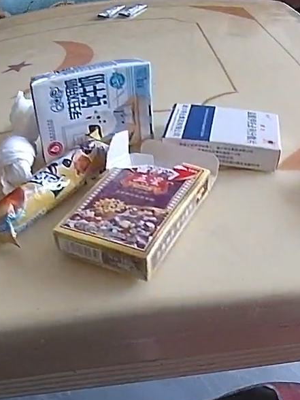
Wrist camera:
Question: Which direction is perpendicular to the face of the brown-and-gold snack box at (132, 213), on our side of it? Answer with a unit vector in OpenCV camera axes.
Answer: (-0.02, -0.78, -0.63)

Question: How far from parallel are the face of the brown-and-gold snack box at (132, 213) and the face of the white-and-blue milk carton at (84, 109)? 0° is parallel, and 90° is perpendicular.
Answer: 78 deg

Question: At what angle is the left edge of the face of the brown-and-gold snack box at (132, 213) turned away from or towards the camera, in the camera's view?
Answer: 5 deg away

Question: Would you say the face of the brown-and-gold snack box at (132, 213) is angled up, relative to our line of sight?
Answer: Yes

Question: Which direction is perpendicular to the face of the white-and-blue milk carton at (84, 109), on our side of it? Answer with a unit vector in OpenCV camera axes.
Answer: (0.27, 0.42, -0.87)

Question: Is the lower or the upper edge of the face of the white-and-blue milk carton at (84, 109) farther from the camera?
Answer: Lower

